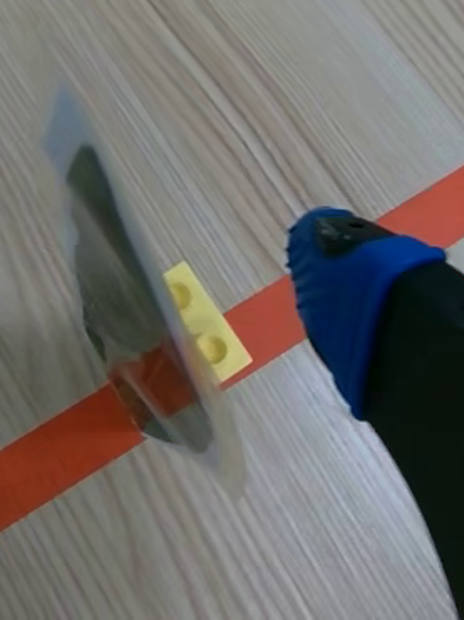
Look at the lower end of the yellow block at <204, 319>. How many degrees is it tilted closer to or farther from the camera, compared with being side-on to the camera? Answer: closer by 7 degrees
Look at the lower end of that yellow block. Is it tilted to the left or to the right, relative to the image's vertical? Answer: right
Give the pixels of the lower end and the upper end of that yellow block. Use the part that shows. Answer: <236, 373> and <172, 268>
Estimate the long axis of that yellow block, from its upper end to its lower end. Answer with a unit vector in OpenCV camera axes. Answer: x=0.53, y=0.84, z=-0.12
